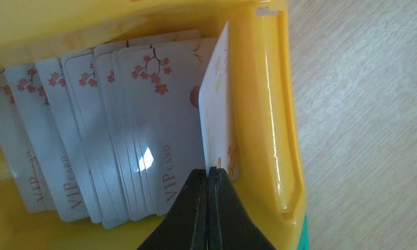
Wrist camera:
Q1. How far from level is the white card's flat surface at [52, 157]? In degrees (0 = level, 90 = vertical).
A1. 6 degrees

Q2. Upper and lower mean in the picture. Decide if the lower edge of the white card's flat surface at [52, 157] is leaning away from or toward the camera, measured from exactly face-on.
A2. away from the camera

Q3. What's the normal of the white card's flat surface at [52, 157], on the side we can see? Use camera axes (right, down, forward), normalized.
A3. [0.05, 0.37, -0.93]

